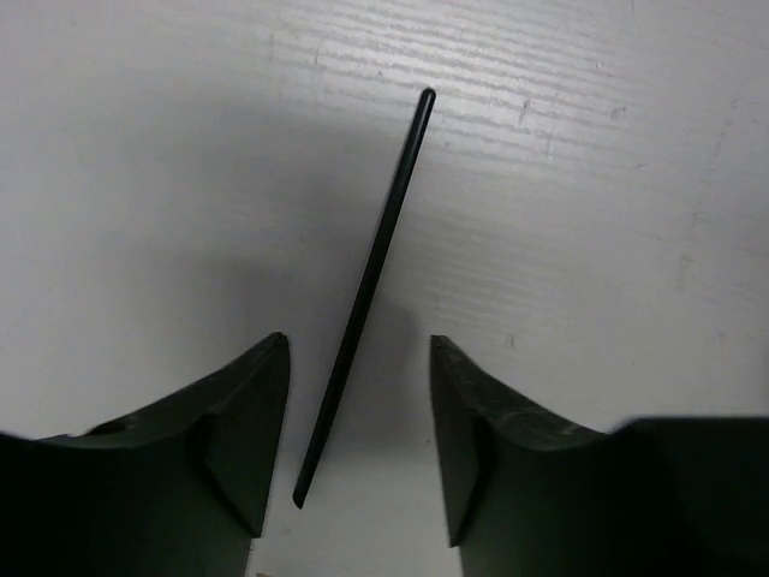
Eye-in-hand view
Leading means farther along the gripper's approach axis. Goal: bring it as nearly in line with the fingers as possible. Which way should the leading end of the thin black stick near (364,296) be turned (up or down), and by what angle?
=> Turn it down by 58 deg.
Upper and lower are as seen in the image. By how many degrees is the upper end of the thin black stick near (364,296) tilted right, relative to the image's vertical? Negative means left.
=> 18
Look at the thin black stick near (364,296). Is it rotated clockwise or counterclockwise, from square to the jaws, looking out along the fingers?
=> Clockwise.
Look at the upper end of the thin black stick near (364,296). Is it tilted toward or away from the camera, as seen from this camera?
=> Toward the camera.
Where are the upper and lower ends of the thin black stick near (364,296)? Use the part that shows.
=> (430,88) and (297,507)
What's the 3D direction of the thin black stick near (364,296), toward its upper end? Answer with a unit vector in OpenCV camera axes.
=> x=0.30, y=-0.91, z=-0.30
